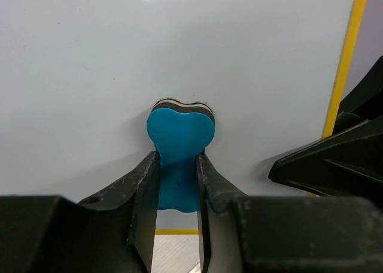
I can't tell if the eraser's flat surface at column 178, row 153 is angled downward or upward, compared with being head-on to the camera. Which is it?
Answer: down
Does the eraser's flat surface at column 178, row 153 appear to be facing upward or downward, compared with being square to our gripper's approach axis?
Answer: up
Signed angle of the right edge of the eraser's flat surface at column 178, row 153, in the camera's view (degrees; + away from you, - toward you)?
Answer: -4
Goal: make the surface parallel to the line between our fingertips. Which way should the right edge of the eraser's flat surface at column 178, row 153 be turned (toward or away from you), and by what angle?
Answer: turn it away from me by 1 degree
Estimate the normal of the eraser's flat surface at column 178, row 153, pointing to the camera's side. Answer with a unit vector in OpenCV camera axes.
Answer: [-0.01, 0.39, -0.92]
